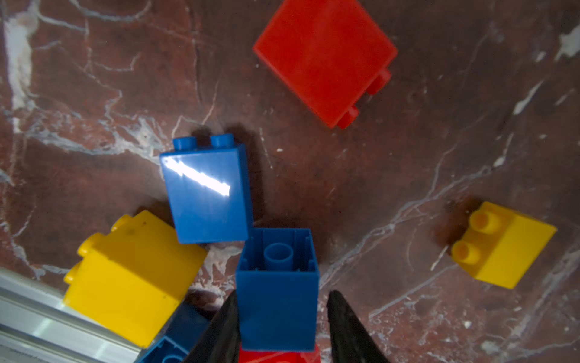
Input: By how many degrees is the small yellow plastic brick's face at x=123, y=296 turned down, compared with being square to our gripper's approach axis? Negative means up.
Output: -10
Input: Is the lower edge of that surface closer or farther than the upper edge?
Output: Farther.
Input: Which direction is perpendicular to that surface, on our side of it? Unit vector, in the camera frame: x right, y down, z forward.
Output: [0.02, 0.28, -0.96]
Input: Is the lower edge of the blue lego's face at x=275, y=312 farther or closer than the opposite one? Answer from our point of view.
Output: Farther.
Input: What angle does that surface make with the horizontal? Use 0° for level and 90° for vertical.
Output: 6°.
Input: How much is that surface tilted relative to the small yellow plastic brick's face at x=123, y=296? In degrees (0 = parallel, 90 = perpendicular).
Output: 5°.
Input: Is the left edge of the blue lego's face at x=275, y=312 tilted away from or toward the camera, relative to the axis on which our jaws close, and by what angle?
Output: Away from the camera by 3°.
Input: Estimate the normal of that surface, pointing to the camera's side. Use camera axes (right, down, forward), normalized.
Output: [-0.01, 0.20, -0.98]
